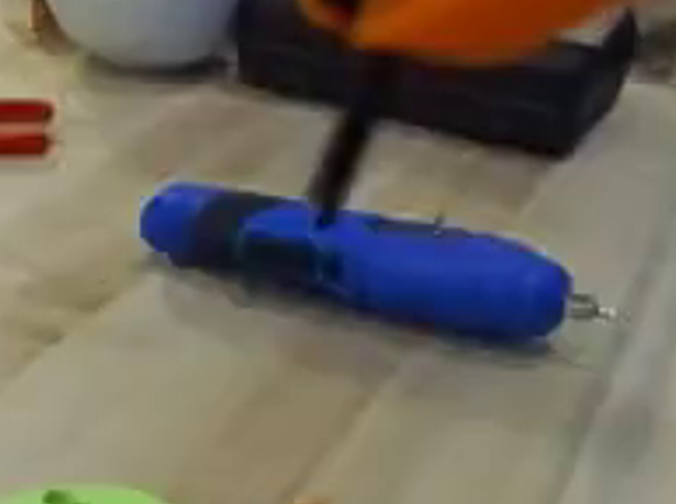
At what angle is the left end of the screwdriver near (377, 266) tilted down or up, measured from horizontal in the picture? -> Up by 13 degrees
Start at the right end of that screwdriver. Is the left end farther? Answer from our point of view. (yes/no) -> Yes
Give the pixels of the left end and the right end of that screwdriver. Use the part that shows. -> (142, 212) and (613, 320)
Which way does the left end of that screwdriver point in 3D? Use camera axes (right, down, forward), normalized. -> [-0.94, -0.21, 0.28]
